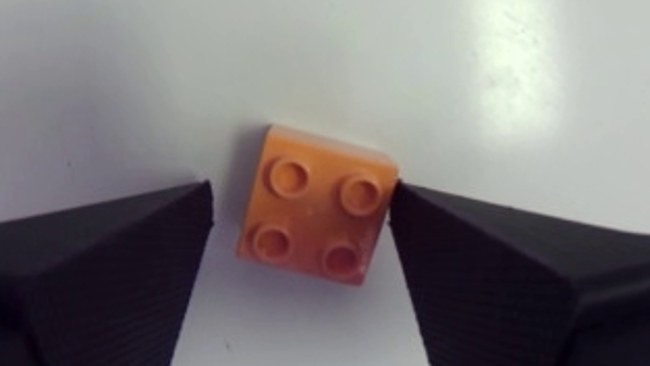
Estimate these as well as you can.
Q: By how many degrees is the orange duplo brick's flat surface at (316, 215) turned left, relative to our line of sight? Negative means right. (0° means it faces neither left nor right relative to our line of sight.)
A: -7
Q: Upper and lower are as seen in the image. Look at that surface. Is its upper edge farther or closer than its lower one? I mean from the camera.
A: closer
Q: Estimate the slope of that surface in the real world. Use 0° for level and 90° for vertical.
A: 5°
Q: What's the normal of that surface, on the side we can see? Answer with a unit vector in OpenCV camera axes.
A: [0.13, 0.24, -0.96]
